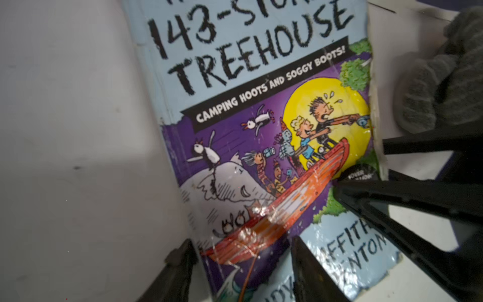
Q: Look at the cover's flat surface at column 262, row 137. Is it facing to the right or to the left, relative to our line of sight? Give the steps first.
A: Normal (right, down, forward): [0.29, 0.02, -0.96]
Result: right
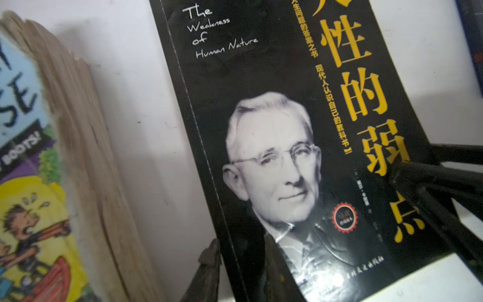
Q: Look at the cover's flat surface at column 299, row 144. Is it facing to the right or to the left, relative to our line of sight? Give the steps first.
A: Normal (right, down, forward): [0.10, -0.13, -0.99]
Result: right
